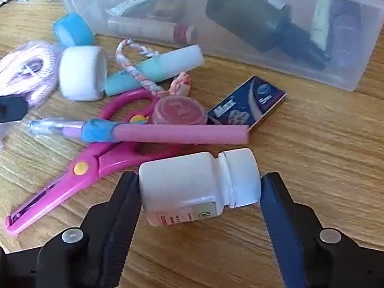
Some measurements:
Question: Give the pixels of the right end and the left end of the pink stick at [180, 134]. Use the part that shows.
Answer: [248, 136] and [112, 131]

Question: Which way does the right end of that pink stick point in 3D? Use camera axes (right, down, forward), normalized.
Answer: x=0.94, y=0.04, z=-0.33

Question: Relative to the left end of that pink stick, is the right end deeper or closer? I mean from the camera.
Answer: closer

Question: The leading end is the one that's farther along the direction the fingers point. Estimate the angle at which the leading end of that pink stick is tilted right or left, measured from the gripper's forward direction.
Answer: left by 72°

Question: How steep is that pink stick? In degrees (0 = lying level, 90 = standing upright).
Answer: 8°

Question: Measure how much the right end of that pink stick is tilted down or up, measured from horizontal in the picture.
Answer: down by 2°

